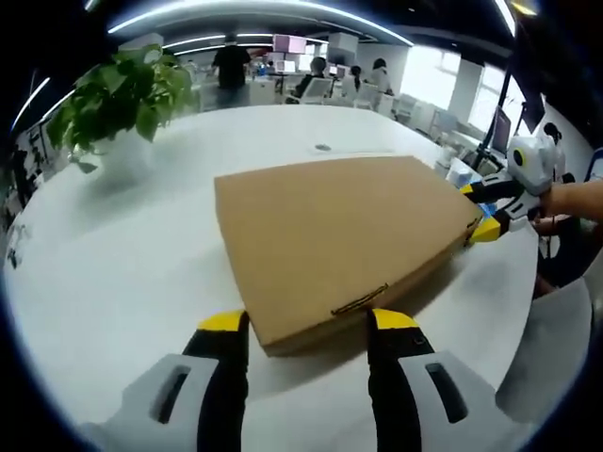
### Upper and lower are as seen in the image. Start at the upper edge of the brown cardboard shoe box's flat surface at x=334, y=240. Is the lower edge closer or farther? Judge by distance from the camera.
Closer.

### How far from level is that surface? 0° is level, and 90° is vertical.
1°.

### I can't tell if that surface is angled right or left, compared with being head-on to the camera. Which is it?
Right.

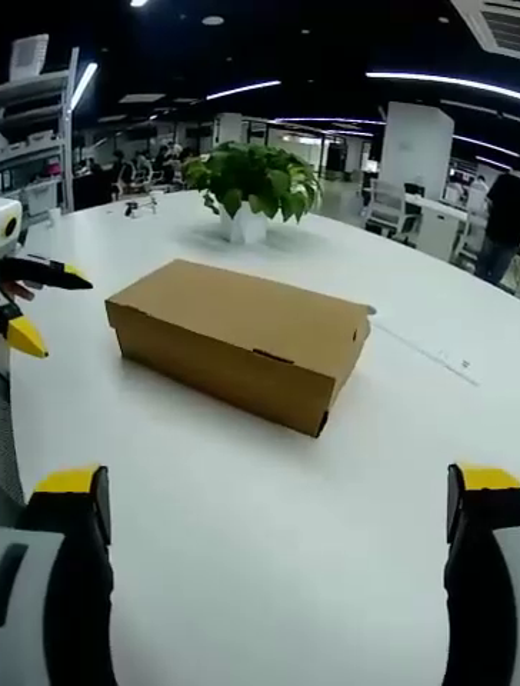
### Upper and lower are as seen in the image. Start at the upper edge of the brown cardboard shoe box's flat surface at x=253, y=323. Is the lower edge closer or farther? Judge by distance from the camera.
Closer.

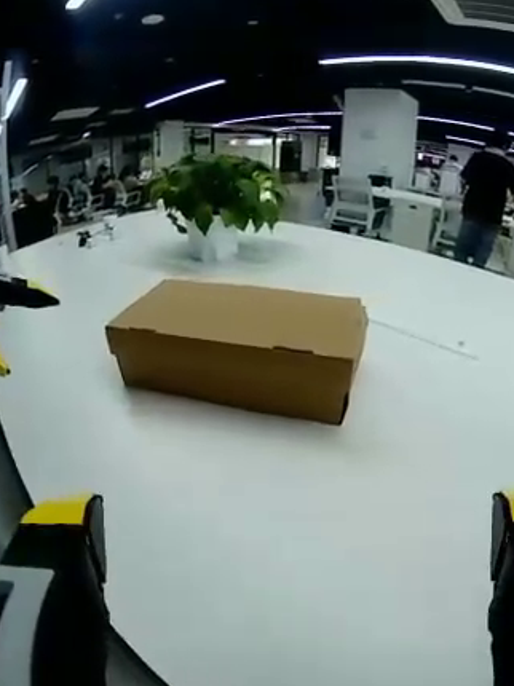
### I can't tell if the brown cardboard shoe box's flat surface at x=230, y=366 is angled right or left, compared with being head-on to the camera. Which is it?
Left.

